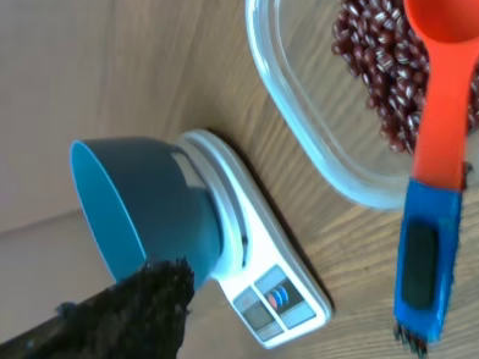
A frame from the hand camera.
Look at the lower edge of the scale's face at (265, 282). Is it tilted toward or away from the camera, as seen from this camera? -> Away
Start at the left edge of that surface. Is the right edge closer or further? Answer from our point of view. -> Closer
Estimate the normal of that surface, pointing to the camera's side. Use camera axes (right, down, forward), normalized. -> (-0.78, 0.42, -0.46)
